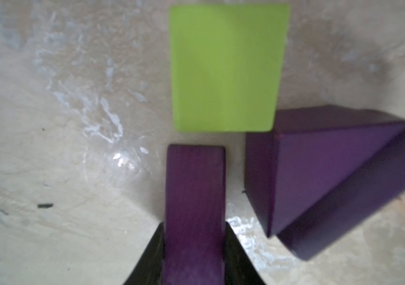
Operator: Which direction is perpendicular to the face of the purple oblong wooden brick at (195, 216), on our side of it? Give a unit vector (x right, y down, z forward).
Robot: x=0.02, y=-0.03, z=-1.00
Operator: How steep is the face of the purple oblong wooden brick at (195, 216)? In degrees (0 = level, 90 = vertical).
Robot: 23 deg
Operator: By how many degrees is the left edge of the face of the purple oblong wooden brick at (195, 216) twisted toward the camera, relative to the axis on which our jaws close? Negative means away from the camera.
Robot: -2
